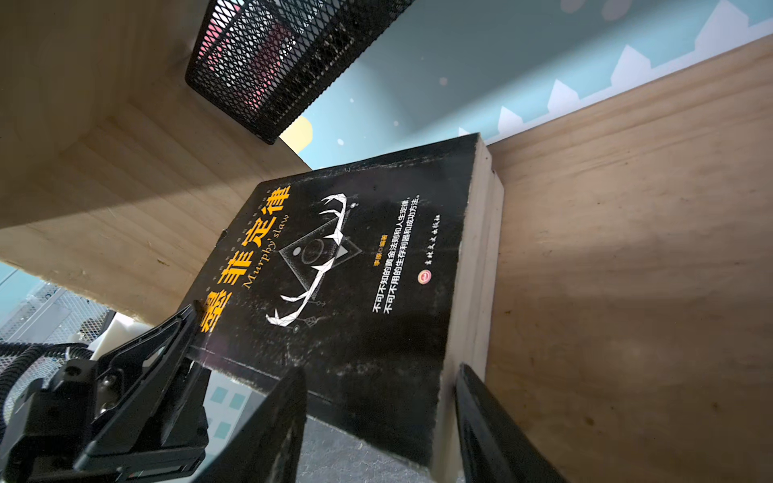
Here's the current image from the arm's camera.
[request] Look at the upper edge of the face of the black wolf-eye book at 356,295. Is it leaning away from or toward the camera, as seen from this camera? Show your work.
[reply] Normal (right, down, forward): x=-0.50, y=-0.49, z=-0.72
Result: away
